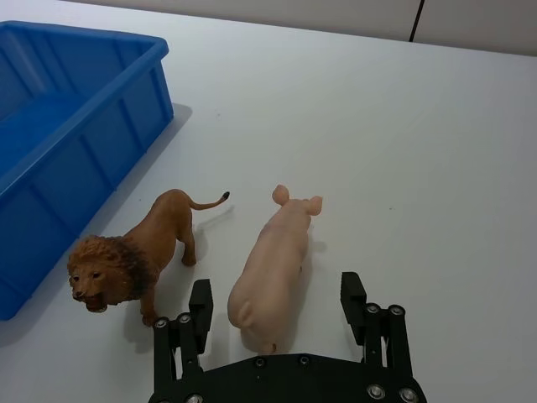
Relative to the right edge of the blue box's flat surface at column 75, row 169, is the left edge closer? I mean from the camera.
yes
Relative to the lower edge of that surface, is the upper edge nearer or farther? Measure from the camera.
nearer
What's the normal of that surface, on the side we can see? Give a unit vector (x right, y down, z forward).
(0.96, 0.26, -0.13)
